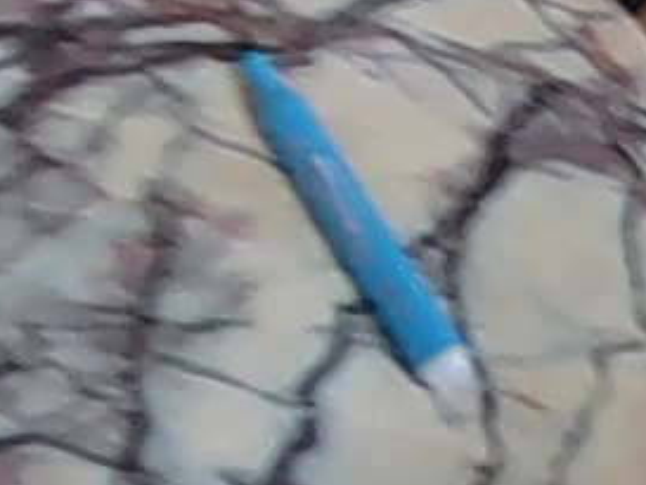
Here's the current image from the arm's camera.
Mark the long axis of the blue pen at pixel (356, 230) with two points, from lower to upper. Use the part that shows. (469, 408) and (247, 53)
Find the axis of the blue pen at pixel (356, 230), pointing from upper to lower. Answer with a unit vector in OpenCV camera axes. [0.51, 0.80, -0.32]
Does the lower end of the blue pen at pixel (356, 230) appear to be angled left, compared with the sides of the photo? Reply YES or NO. NO
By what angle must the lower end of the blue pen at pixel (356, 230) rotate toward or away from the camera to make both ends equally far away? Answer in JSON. {"turn": "away", "degrees": 18}
